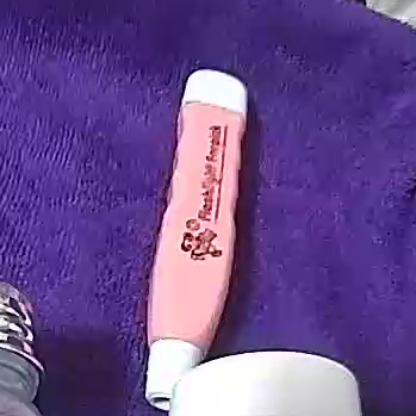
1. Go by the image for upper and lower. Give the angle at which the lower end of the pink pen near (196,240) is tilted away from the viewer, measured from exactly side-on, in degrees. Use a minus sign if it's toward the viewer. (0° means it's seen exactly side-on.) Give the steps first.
Ends: lower (166,409); upper (218,70)
Axis, upper to lower (right, down, forward): (-0.12, 0.80, -0.59)
Result: -36
